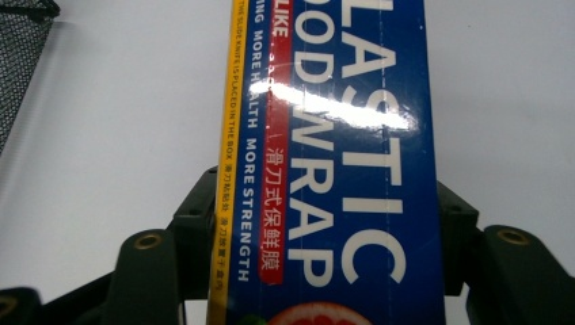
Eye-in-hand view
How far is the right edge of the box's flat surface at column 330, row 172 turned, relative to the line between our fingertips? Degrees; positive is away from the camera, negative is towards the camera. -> 0
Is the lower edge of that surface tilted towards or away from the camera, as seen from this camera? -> towards the camera
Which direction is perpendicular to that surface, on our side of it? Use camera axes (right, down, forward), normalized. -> x=0.01, y=-0.23, z=-0.97
